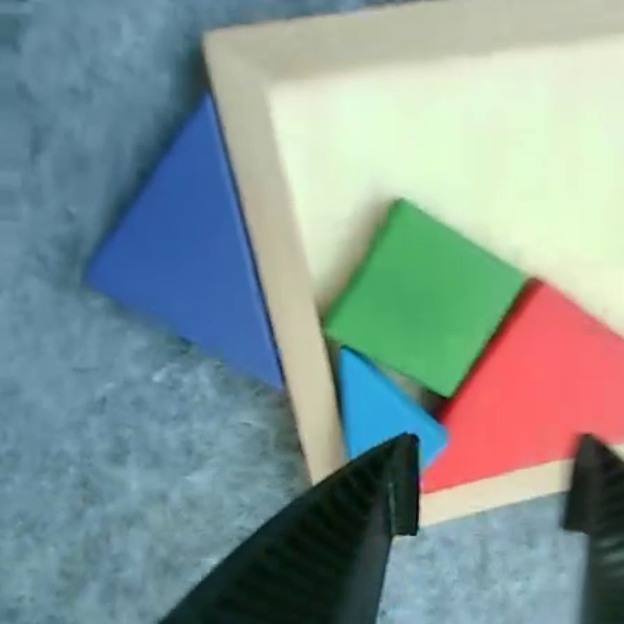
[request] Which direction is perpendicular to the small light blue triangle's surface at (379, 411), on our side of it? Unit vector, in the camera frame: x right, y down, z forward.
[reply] x=-0.05, y=0.25, z=-0.97
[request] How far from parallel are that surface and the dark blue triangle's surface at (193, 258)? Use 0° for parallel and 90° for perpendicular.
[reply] 5 degrees
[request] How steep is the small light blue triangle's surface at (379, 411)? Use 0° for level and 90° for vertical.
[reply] 3 degrees
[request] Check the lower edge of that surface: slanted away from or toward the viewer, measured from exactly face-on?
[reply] away
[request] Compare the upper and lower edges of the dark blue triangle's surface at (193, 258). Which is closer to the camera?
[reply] upper
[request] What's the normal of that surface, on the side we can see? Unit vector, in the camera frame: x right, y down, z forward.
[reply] x=0.03, y=0.22, z=-0.98
